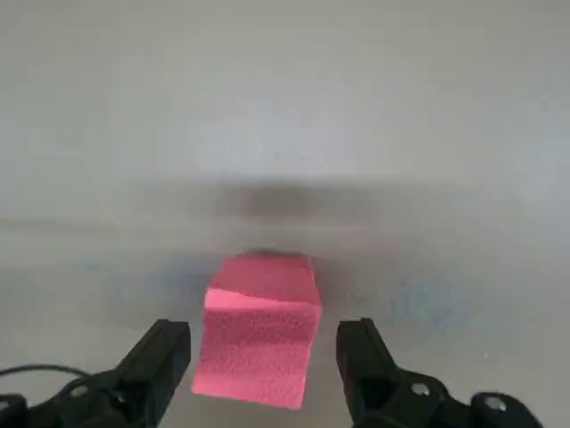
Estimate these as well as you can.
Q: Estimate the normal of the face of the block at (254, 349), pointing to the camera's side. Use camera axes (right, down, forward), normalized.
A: [-0.01, 0.05, -1.00]
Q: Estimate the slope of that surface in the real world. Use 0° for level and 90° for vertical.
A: 4 degrees
